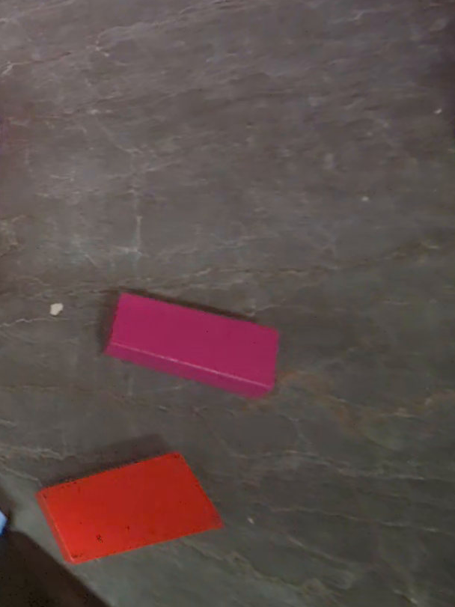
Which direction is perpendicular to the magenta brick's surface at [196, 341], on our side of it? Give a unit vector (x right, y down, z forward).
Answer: [0.33, -0.44, -0.84]
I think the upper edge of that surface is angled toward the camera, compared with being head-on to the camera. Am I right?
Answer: no
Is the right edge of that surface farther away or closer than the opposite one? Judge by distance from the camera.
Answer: farther away
